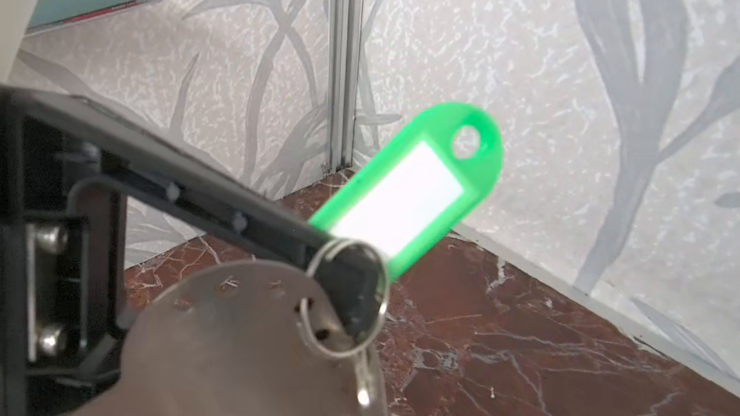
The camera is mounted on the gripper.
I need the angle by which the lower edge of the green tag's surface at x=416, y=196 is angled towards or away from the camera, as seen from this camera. 5° away from the camera.
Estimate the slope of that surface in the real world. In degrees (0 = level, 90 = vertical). 62°.
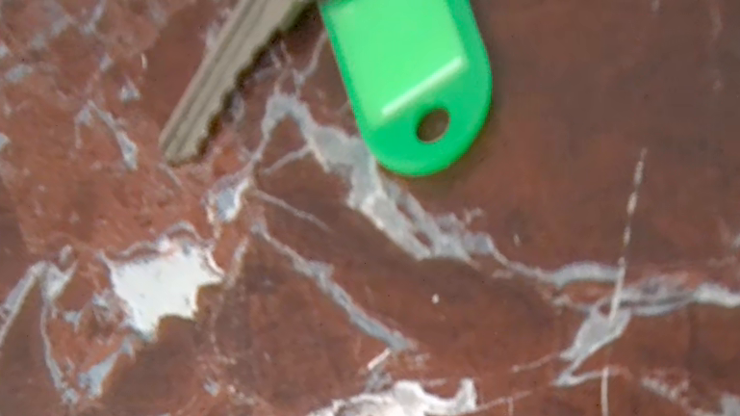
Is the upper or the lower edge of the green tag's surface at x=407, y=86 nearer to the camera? The lower edge.
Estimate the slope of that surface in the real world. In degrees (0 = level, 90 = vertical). 6°.
